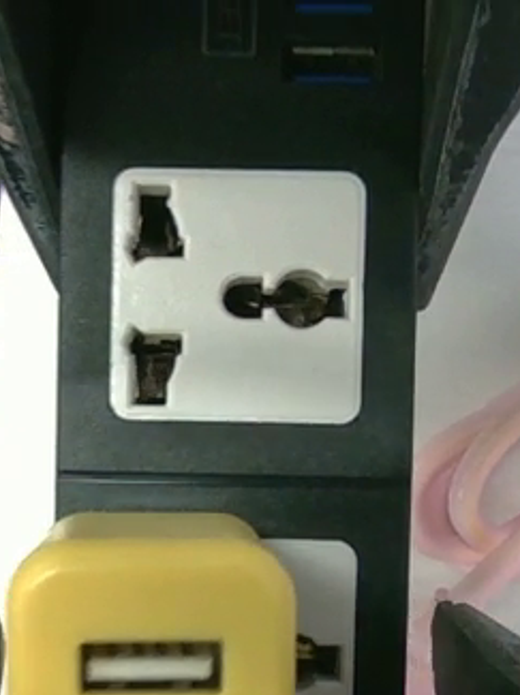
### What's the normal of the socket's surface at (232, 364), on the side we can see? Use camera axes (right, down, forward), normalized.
x=0.00, y=-0.16, z=-0.99

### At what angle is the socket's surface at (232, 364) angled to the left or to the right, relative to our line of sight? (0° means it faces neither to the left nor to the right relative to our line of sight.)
left by 1 deg

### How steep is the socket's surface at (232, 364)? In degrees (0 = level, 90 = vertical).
14 deg

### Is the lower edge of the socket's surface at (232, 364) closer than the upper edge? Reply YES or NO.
YES

